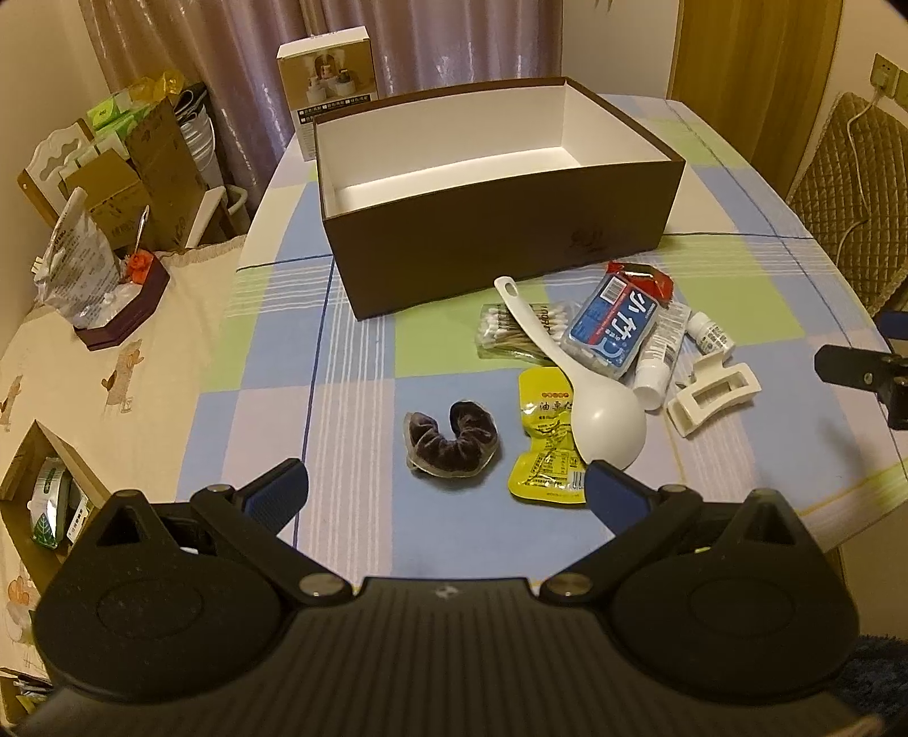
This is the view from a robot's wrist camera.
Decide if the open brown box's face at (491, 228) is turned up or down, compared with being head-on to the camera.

Down

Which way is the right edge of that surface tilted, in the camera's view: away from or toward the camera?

Away

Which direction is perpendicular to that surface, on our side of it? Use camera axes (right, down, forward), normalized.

x=0.29, y=0.79, z=-0.55

